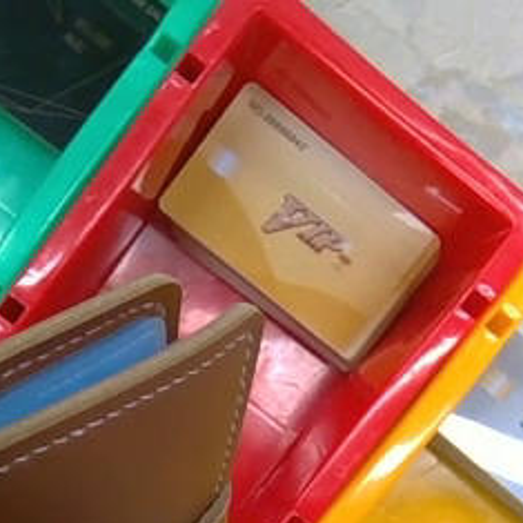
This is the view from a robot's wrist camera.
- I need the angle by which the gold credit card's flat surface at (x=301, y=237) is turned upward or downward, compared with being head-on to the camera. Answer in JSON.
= {"direction": "up", "degrees": 8}
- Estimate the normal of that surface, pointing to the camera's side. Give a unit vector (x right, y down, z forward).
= [0.09, -0.12, -0.99]
